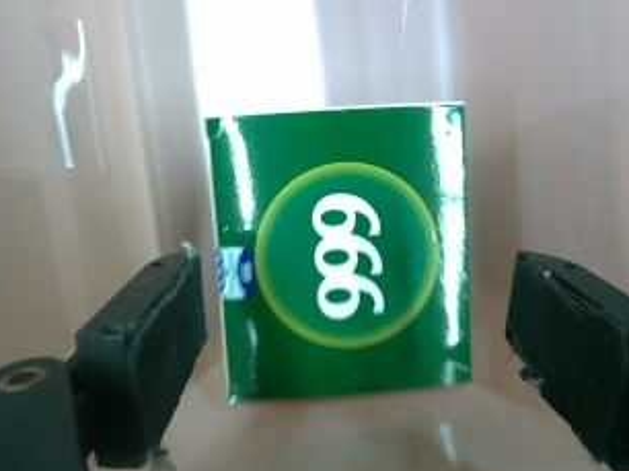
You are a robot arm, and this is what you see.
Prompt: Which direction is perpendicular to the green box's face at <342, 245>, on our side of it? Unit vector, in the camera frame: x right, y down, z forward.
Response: x=0.04, y=0.07, z=-1.00

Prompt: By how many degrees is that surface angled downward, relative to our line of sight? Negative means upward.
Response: 6

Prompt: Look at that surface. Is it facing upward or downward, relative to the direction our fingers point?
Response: Up

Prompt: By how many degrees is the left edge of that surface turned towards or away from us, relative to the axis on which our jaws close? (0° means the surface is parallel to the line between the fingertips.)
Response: Towards by 2 degrees

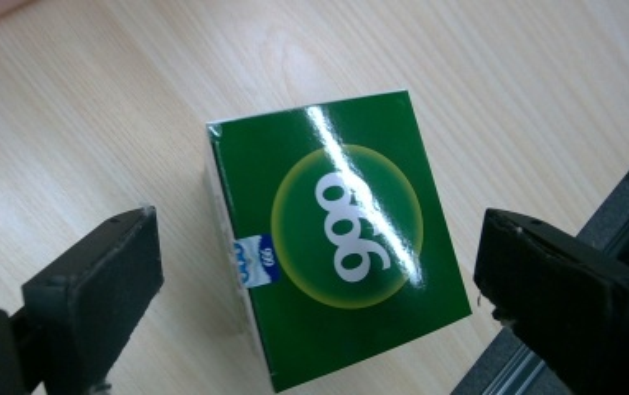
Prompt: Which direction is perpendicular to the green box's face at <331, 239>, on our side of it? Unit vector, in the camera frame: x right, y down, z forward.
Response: x=0.28, y=-0.14, z=-0.95

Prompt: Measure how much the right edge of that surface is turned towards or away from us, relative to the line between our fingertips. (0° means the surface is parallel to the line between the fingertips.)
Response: Away by 11 degrees

